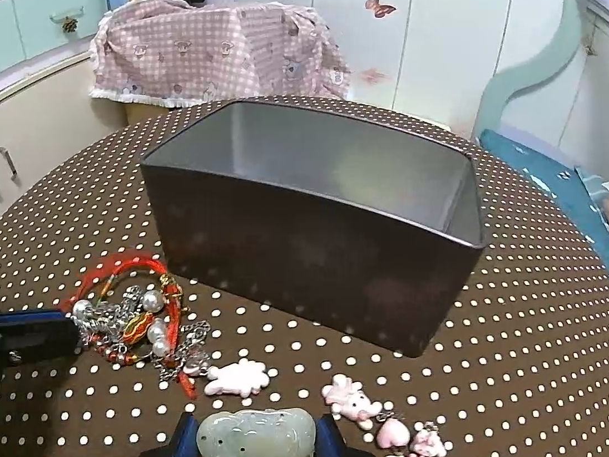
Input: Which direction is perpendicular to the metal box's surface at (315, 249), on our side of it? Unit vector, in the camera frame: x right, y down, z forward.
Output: (-0.33, 0.55, -0.76)
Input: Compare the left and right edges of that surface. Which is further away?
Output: left
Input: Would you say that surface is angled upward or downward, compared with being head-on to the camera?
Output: down
